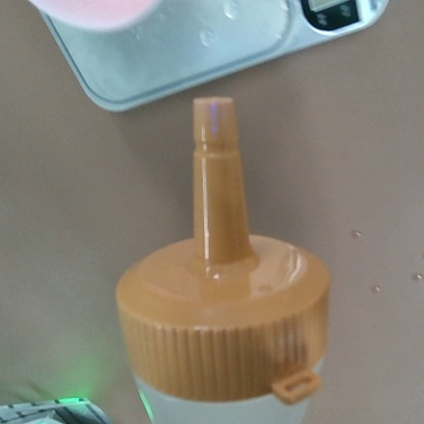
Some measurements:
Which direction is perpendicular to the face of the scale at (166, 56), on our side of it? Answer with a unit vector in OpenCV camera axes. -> x=-0.19, y=0.53, z=-0.83
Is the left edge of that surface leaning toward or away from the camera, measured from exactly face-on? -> away
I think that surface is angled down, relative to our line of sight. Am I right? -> yes
